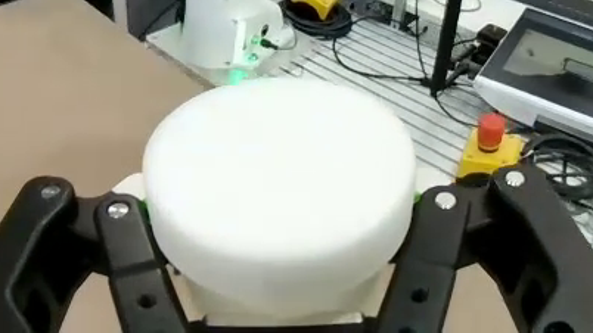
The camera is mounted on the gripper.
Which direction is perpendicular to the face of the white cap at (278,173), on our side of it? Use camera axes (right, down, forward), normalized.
(-0.03, -0.69, -0.72)

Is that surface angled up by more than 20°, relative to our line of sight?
Yes.

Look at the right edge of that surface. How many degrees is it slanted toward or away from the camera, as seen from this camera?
4° toward.

